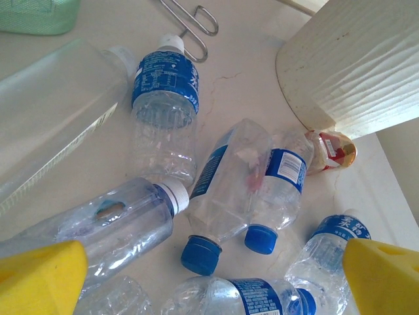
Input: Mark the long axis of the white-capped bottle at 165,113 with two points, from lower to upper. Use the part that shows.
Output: 161,186 and 168,34
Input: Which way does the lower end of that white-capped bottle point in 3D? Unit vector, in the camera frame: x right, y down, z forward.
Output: (0.02, 0.95, -0.33)
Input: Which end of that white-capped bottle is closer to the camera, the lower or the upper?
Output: The lower end
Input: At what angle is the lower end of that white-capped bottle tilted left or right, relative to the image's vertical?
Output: Left by 3 deg
